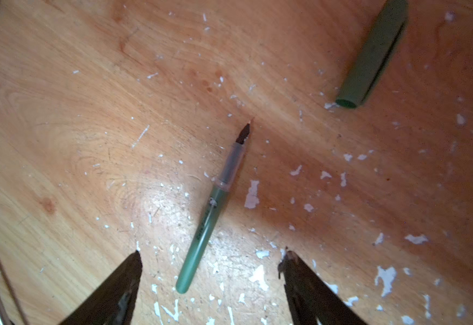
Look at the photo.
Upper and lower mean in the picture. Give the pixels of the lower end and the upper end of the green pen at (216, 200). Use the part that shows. (178, 292) and (248, 123)
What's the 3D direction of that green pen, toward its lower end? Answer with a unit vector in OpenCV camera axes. (-0.40, 0.91, 0.07)
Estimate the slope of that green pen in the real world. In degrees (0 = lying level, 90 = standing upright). 2 degrees
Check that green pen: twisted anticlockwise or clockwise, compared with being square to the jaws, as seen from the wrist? clockwise
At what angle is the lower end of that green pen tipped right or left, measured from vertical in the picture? left by 23 degrees
